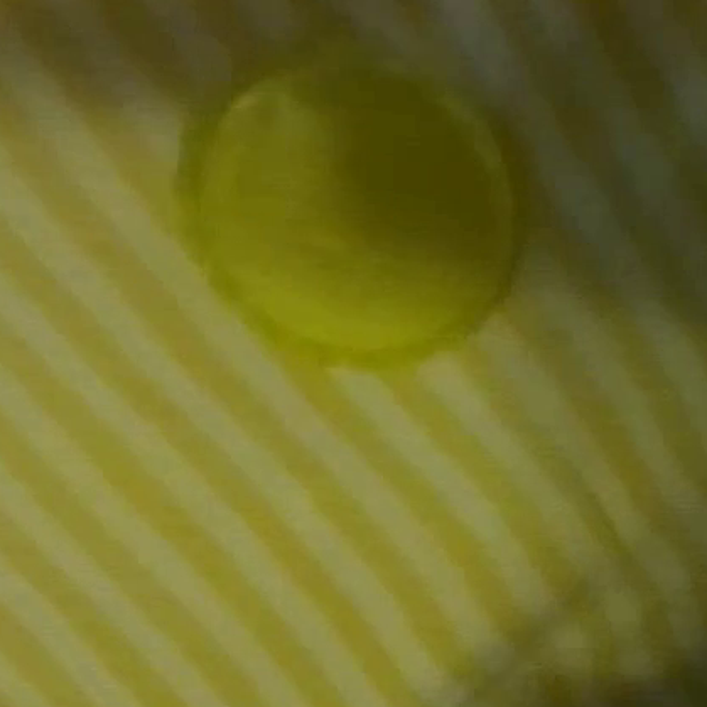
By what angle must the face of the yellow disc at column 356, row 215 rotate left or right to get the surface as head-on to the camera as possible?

turn it 12 deg right

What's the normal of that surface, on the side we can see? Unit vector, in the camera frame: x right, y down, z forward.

[-0.21, 0.20, -0.96]

